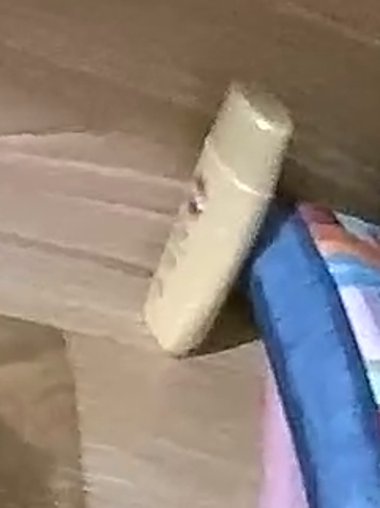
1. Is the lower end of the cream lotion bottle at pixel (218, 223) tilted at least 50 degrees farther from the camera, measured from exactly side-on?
no
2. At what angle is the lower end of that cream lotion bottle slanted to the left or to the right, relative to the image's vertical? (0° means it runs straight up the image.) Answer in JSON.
{"direction": "left", "degrees": 21}
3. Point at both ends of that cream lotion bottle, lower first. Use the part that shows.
(164, 352) and (264, 91)
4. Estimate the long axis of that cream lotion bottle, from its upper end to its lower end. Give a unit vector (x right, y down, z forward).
[-0.36, 0.81, 0.46]
